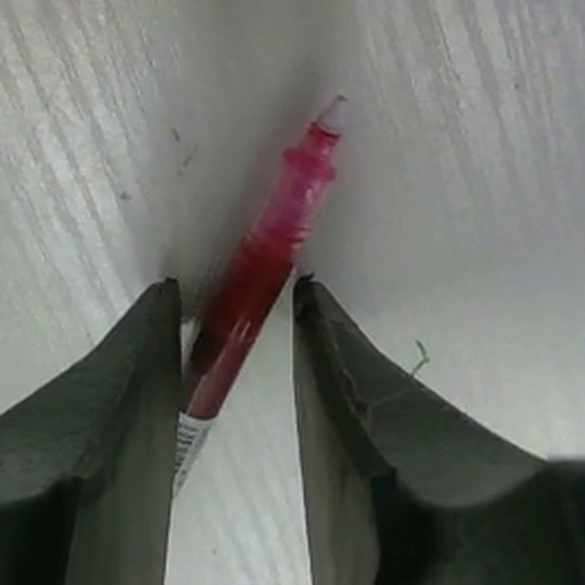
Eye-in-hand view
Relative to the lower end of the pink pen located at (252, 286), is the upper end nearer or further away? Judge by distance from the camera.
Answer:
nearer
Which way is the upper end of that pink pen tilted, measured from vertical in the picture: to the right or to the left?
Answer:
right
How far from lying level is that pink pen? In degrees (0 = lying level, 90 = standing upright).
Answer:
3°
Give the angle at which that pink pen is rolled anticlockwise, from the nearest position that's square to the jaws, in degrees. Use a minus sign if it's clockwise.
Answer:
-24
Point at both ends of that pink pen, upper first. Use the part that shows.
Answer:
(340, 96) and (160, 484)
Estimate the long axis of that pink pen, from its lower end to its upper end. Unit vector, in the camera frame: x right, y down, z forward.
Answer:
x=0.40, y=-0.81, z=-0.44
